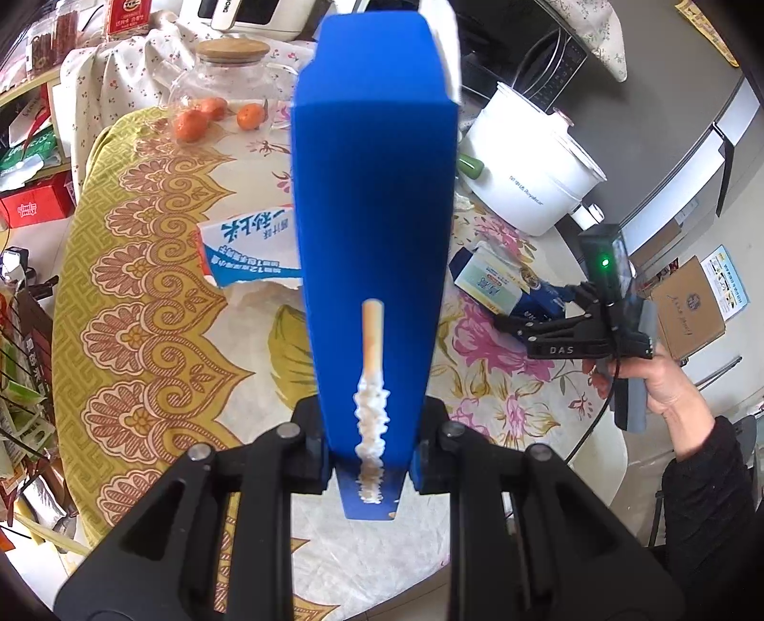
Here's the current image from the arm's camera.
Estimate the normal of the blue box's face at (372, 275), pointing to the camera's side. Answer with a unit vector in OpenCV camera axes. x=0.01, y=0.54, z=-0.84
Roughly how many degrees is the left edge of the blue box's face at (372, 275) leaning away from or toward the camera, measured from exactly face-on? away by 1°
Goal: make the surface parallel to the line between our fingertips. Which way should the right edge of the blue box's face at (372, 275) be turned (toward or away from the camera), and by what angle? turn it away from the camera by 2°
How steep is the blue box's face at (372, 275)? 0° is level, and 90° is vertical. 65°
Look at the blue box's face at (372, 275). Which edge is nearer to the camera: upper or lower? upper
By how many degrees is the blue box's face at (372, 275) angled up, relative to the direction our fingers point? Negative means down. -16
